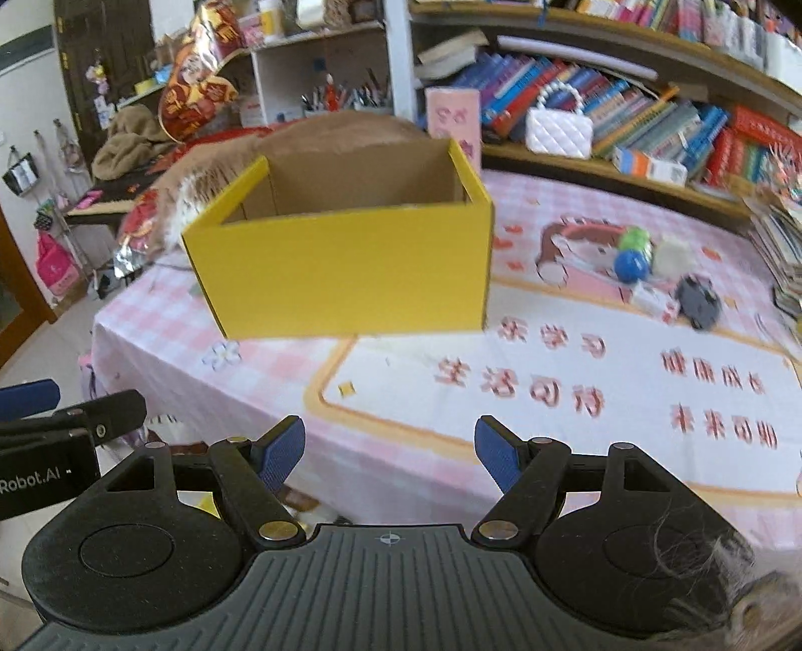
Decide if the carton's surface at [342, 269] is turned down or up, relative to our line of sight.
Down.
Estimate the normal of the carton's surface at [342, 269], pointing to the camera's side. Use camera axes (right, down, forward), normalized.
(-0.01, 0.67, -0.74)
